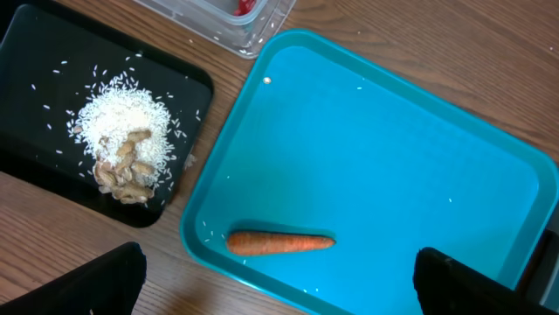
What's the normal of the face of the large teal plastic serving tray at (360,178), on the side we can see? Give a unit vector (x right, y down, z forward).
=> (0.05, 0.03, -1.00)
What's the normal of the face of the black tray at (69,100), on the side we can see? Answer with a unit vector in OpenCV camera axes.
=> (0.04, 0.02, -1.00)
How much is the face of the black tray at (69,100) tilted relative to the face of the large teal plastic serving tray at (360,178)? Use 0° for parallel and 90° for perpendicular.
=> 1 degree
